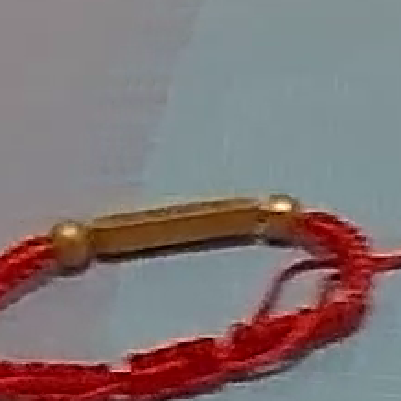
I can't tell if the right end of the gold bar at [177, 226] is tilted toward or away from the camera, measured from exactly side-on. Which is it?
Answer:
Away
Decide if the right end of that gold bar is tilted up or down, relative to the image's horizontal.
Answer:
Up
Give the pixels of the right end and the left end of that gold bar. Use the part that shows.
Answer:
[265, 214] and [88, 240]
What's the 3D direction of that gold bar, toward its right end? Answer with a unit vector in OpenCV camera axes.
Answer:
[0.97, -0.13, 0.19]
